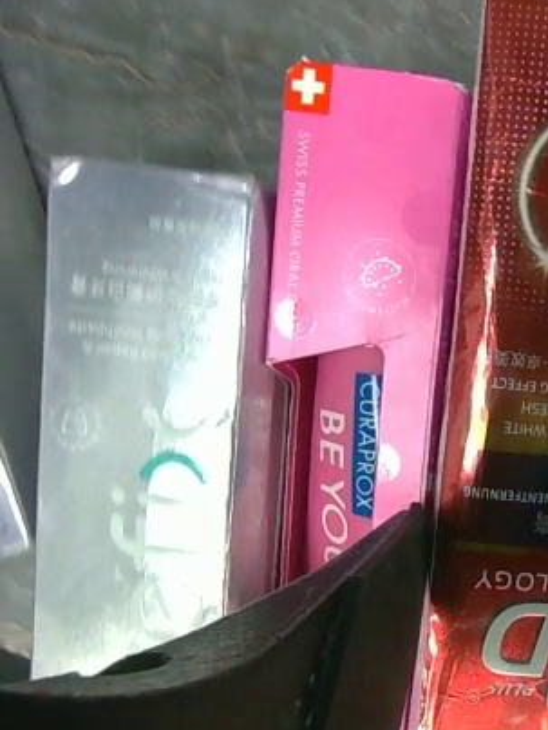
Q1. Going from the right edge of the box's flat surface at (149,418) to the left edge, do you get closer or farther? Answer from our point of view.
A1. farther

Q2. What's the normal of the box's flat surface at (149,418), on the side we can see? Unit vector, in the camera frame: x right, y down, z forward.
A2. [-0.42, 0.01, -0.91]

